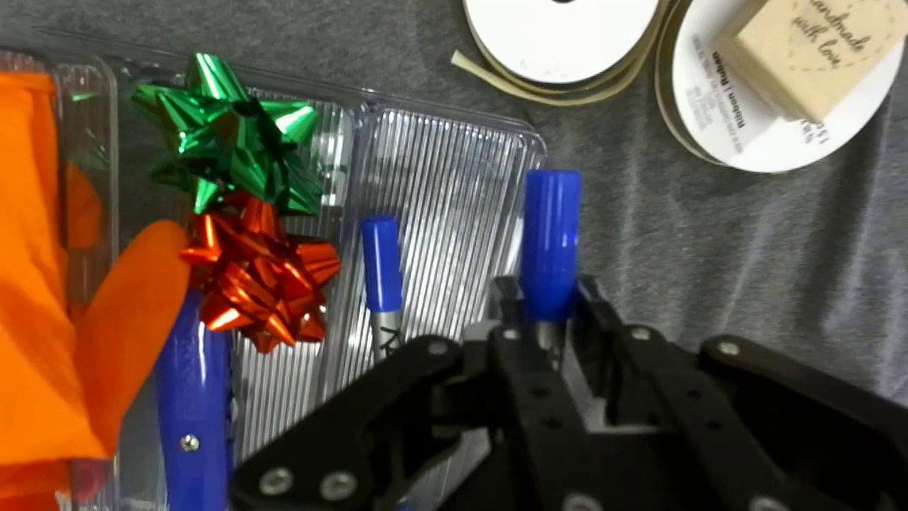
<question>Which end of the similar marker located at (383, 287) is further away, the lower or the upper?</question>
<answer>lower</answer>
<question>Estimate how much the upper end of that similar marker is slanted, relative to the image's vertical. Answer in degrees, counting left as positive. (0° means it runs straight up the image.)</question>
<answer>3</answer>
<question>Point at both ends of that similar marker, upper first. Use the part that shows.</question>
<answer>(379, 215) and (388, 359)</answer>
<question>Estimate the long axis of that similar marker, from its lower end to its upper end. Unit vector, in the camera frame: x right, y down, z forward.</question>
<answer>[0.00, -0.92, -0.39]</answer>
